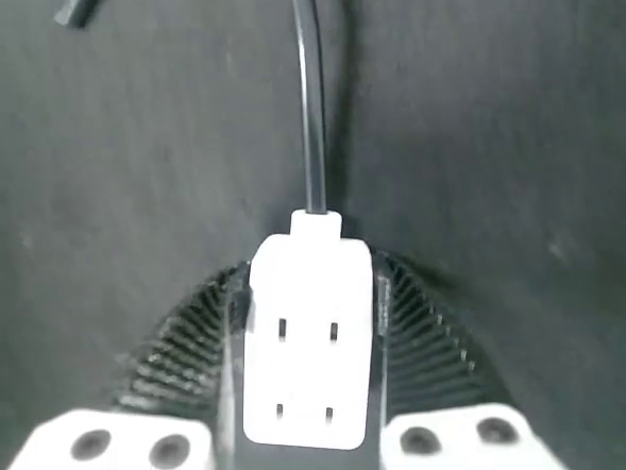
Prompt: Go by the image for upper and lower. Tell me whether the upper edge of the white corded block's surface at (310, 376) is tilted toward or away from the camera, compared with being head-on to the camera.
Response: toward the camera

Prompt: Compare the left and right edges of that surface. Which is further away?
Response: the left edge

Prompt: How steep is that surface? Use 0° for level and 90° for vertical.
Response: 5°

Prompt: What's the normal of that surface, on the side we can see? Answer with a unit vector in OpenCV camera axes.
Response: [-0.13, 0.29, -0.95]

